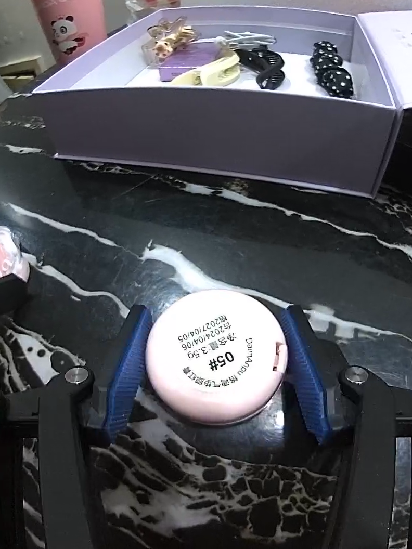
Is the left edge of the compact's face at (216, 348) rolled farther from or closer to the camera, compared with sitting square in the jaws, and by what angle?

6° farther from the camera

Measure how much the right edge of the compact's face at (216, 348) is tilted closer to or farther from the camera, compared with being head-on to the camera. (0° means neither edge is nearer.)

6° closer to the camera

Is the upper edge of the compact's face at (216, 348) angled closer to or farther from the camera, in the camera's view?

Farther from the camera

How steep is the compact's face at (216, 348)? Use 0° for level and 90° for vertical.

1°

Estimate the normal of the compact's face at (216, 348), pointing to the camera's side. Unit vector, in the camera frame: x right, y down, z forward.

x=-0.12, y=-0.51, z=-0.85

